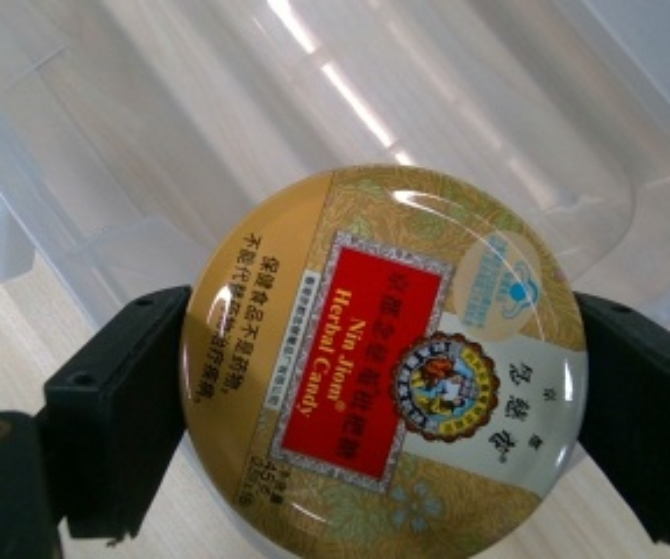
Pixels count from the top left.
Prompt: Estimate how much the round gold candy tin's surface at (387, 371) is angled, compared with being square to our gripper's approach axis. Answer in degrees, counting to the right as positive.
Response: -3

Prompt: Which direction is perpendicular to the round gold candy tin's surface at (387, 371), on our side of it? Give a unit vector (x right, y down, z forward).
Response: [-0.02, -0.06, -1.00]

